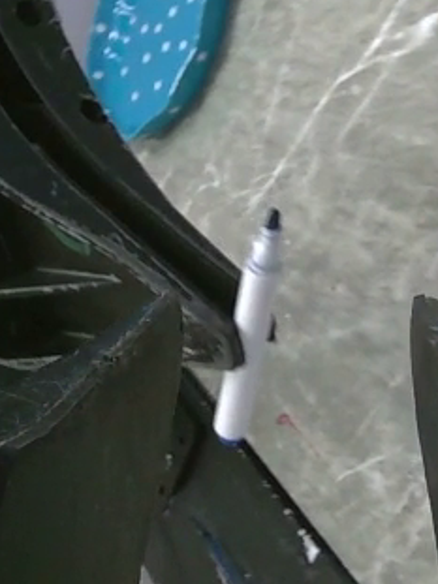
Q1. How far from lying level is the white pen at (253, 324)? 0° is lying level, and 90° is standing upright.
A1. 20 deg

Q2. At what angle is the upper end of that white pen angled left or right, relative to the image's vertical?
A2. 11 deg right

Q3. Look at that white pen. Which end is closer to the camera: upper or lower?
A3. upper

